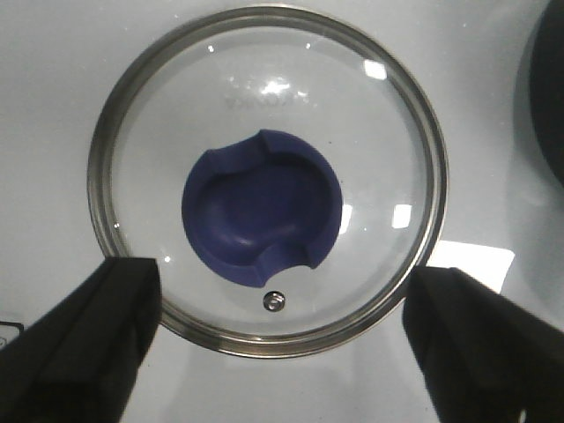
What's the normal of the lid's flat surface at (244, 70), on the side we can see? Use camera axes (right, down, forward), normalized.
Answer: x=-0.03, y=0.15, z=-0.99
